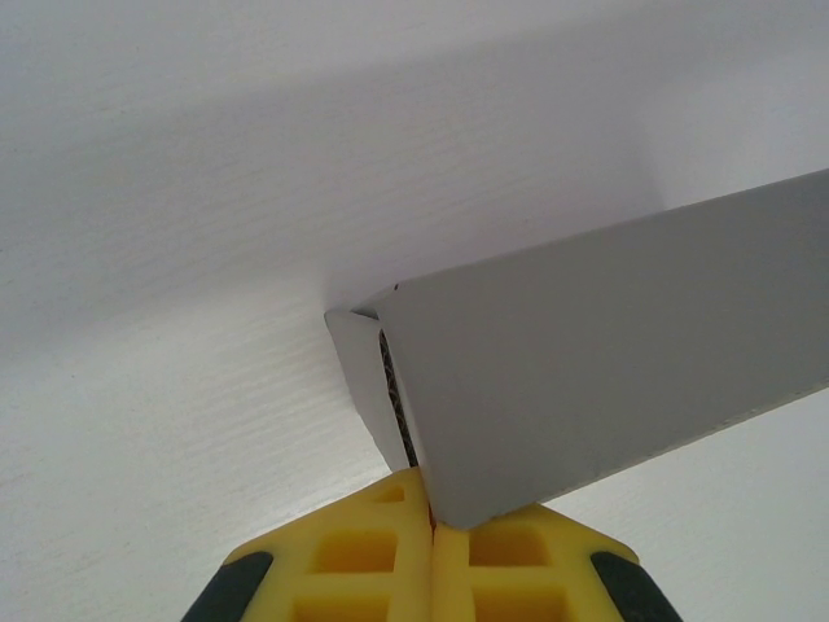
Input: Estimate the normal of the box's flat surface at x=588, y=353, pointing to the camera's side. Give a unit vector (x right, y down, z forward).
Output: x=0.16, y=-0.40, z=-0.90
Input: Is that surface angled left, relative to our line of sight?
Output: no
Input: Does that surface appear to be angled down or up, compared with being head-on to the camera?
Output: up
